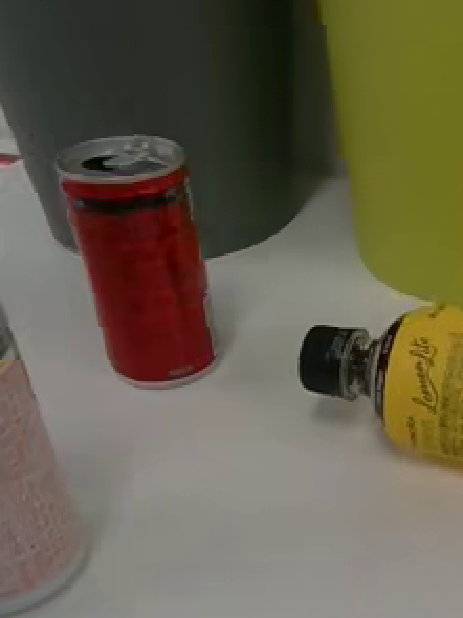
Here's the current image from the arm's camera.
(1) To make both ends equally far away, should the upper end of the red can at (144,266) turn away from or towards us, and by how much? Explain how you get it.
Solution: Ends: upper (119,138); lower (168,385)
Axis, lower to upper (right, down, forward): (-0.10, -0.89, -0.44)
Result: Turn it 23° away from us
